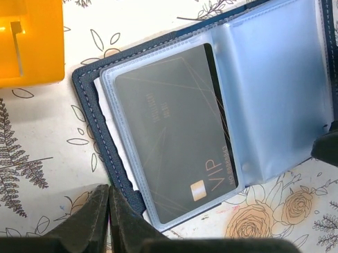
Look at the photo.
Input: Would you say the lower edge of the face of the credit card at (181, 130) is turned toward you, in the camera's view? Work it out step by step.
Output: Normal (right, down, forward): [0.44, 0.13, -0.89]
Result: No
